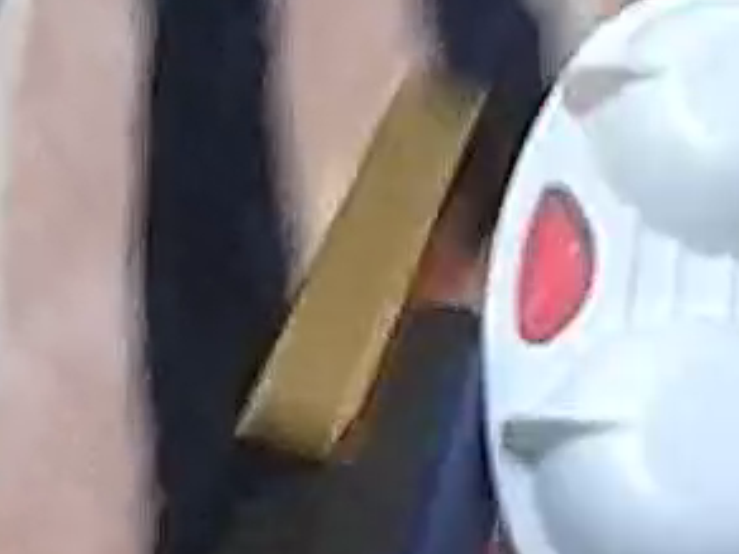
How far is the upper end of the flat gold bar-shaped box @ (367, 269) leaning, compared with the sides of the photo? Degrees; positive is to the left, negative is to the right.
-23

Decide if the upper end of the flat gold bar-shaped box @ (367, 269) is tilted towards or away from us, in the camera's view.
away from us

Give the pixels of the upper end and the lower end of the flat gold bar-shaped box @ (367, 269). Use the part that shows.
(450, 78) and (286, 461)

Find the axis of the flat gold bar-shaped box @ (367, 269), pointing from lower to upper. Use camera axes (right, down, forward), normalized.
[0.31, -0.73, 0.61]

